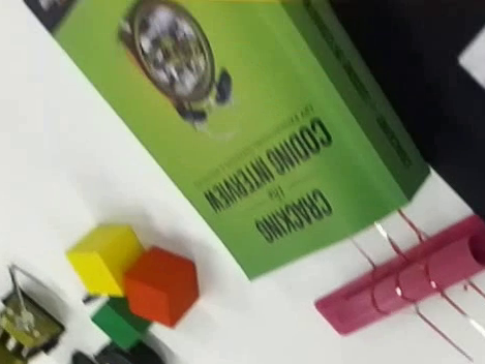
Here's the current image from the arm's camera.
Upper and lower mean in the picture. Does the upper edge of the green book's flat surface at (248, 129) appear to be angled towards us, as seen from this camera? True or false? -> true
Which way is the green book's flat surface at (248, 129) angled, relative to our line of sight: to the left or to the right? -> left
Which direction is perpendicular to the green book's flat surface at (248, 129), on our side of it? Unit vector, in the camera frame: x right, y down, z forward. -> [-0.53, 0.49, -0.69]
